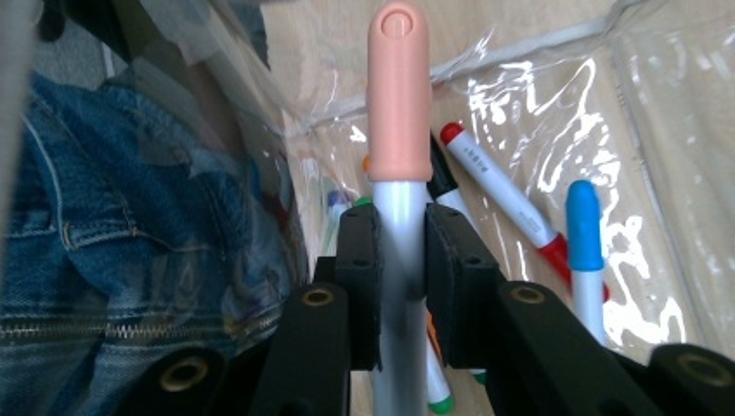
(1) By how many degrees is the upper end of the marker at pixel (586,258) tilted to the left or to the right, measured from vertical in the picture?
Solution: left by 4°
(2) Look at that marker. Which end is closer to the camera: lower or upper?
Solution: upper
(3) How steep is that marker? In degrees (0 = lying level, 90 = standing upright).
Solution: 8°
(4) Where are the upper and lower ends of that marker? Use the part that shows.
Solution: (580,180) and (591,341)
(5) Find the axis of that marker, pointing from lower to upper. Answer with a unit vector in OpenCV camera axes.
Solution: (-0.11, -0.99, -0.07)
